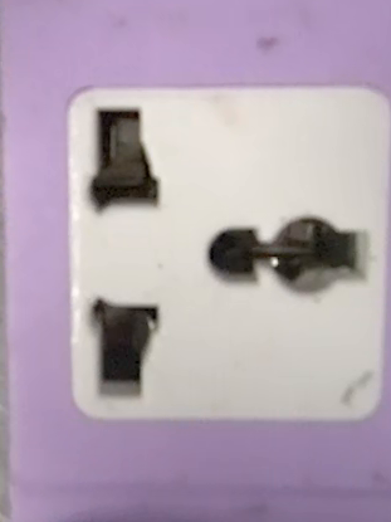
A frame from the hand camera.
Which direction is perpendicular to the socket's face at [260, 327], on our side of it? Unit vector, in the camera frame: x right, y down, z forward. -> [0.06, 0.19, -0.98]
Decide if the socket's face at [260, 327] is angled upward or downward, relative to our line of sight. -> Down
